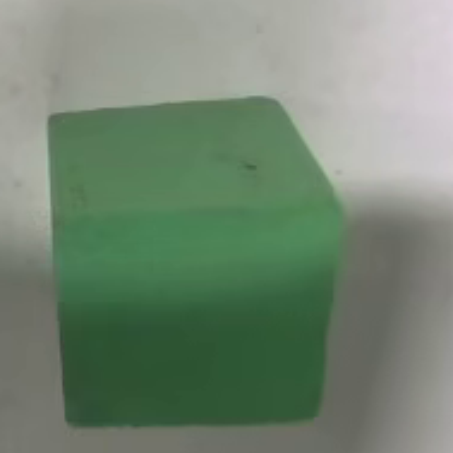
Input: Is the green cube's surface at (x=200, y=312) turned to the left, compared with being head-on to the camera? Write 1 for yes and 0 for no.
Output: 0
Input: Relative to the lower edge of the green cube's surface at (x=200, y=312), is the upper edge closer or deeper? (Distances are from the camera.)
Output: Closer.
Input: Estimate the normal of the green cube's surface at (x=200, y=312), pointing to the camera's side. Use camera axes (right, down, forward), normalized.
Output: (0.18, 0.47, -0.86)
